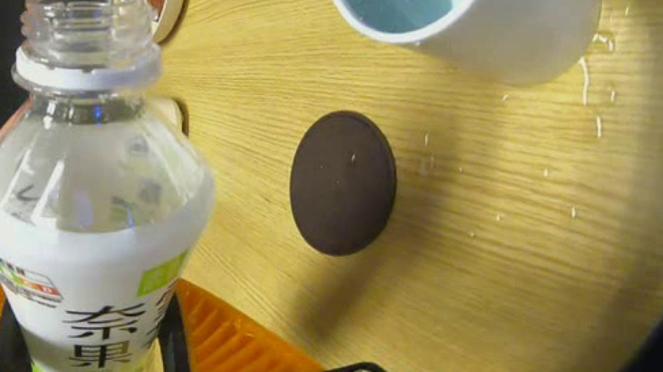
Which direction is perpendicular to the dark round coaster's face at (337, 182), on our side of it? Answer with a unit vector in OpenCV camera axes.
x=-0.69, y=0.02, z=-0.72
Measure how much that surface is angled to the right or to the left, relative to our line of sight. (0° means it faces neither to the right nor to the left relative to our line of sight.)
left by 43°
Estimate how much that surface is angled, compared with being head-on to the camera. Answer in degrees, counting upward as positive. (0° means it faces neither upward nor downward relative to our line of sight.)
-1
